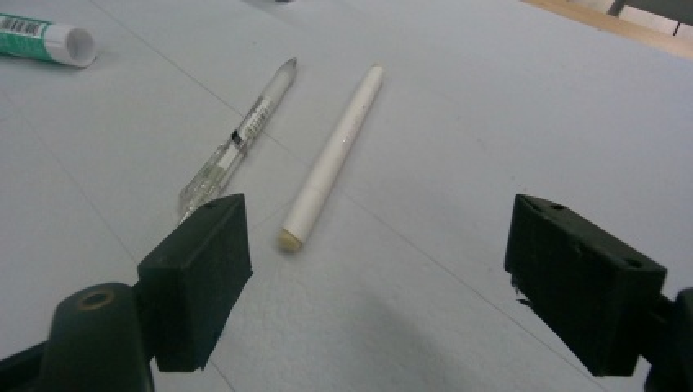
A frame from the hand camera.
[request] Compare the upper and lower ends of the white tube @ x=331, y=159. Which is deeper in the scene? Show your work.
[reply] Ends: lower x=286, y=249; upper x=379, y=65
Axis, upper to lower (right, down, forward): (-0.31, 0.73, -0.62)
Result: the upper end
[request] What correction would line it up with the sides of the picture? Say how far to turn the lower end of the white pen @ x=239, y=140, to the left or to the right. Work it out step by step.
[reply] Ends: lower x=179, y=222; upper x=297, y=60
Result: turn it 36° to the right
